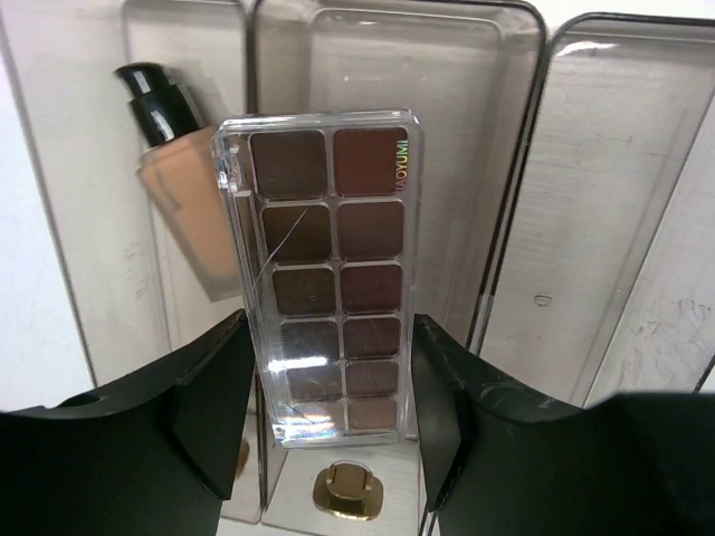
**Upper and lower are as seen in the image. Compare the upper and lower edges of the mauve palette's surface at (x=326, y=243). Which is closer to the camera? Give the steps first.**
Normal (right, down, forward): x=0.05, y=0.55, z=-0.83
Result: upper

